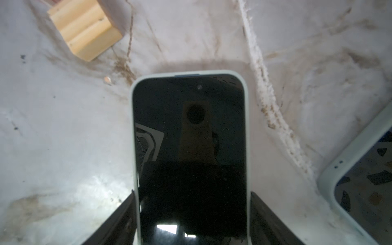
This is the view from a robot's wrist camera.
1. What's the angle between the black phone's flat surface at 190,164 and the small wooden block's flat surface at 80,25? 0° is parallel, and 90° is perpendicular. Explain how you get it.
Normal (right, down, forward): x=-0.02, y=0.01, z=-1.00
Other normal: x=-0.03, y=0.09, z=-1.00
Result: 5°
